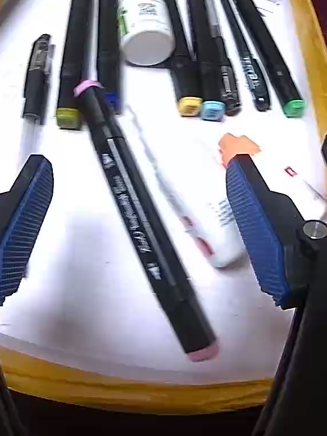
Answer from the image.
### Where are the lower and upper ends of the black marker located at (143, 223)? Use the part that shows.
(206, 360) and (86, 80)

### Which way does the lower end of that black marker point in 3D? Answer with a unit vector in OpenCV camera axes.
(0.40, 0.91, -0.12)

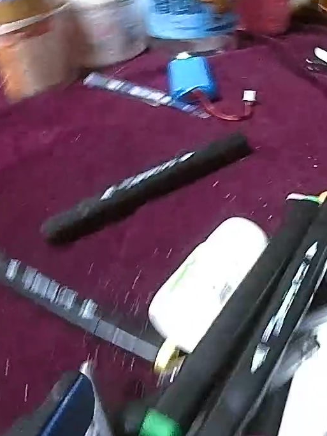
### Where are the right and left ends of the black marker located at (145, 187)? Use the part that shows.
(247, 140) and (45, 240)

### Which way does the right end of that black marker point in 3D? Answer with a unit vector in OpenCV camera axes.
(0.85, -0.45, 0.29)

